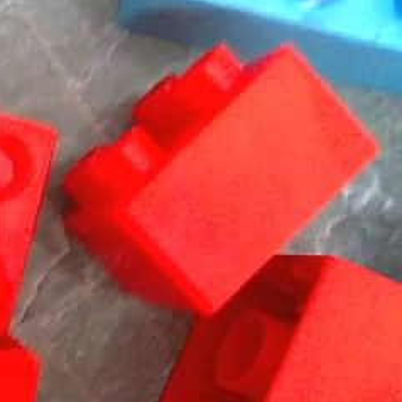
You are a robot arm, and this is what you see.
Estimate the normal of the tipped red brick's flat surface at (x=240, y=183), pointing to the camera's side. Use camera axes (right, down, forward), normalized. [0.41, -0.05, -0.91]
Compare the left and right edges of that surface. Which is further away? the right edge
